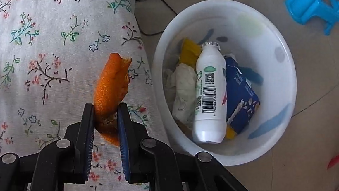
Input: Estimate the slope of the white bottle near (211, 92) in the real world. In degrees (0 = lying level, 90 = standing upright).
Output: 8°.
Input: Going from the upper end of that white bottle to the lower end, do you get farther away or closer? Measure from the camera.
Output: Closer.
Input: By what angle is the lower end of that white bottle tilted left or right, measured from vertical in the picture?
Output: 3° left.
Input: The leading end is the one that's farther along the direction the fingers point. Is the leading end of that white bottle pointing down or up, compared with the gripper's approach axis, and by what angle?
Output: 51° up.
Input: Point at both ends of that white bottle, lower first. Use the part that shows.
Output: (206, 142) and (211, 41)
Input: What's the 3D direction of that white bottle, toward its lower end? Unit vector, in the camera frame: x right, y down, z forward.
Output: (-0.12, 0.95, -0.29)
